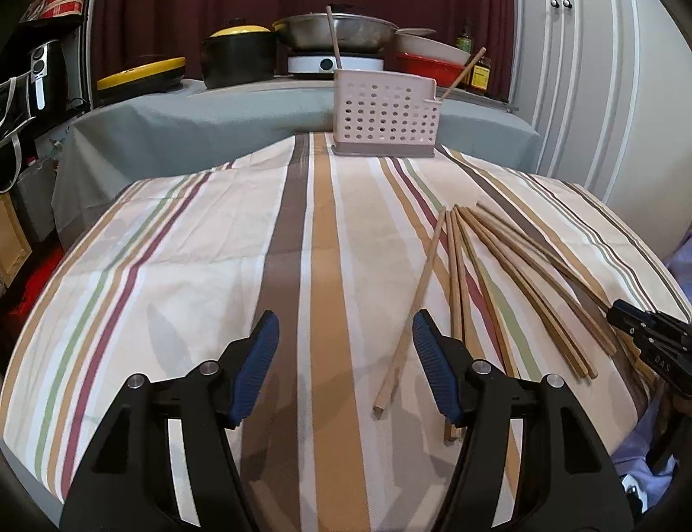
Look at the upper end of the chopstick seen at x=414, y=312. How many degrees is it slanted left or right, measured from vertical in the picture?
18 deg right
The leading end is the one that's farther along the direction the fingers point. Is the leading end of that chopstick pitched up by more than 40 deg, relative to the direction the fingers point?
no
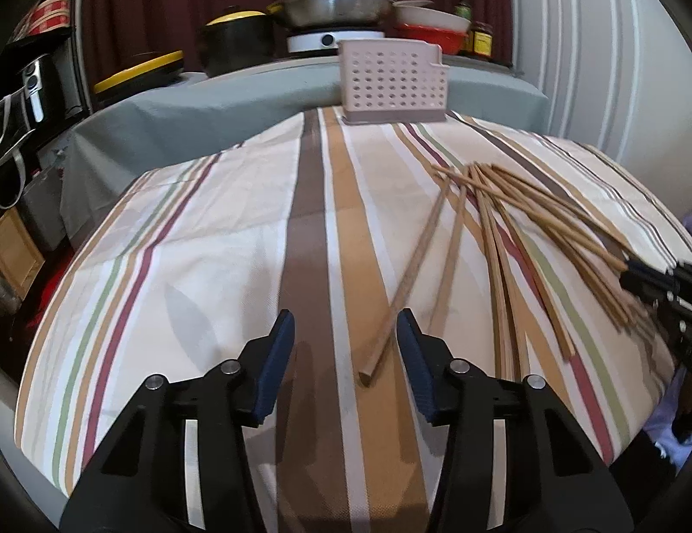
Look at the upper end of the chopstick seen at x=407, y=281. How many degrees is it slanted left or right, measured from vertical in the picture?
23 deg right
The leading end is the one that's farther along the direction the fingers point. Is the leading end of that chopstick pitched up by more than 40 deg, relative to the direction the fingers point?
no
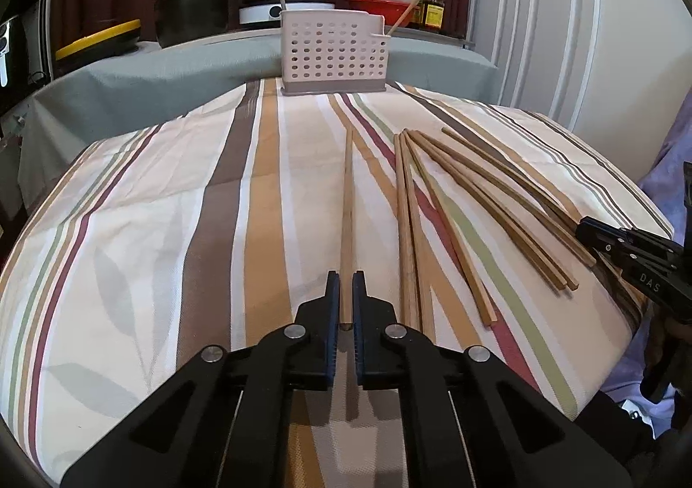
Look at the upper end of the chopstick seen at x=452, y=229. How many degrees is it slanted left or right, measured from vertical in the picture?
24 deg left
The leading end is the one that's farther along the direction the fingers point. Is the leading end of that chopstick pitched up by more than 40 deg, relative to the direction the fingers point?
no
